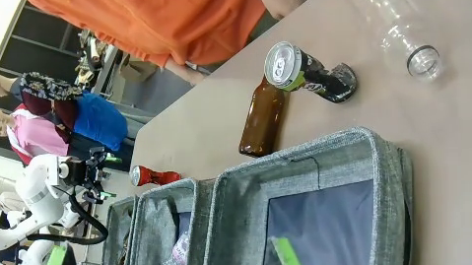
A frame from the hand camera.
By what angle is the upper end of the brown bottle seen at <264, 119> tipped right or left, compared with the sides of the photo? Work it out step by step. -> Ends: upper <274, 80>; lower <253, 157>
Result: Right by 16 deg.
